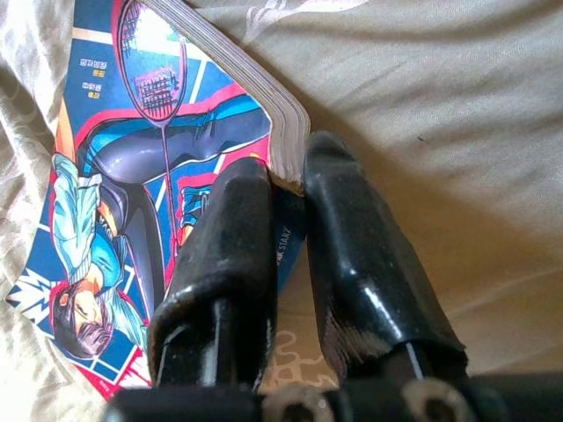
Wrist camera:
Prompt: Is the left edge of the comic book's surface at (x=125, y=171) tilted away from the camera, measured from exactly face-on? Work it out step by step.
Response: Normal (right, down, forward): (-0.49, 0.18, -0.85)
Result: Yes

